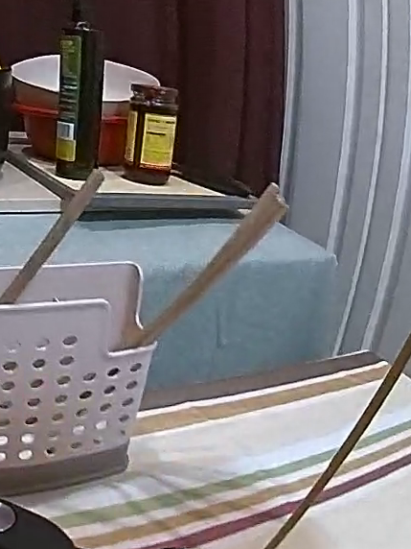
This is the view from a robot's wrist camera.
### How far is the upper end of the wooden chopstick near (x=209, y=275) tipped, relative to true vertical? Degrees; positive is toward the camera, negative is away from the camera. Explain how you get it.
Ends: upper (x=283, y=193); lower (x=130, y=354)
Axis, lower to upper (right, down, forward): x=0.69, y=-0.68, z=-0.25
Up: x=0.17, y=-0.94, z=-0.30
Result: 0

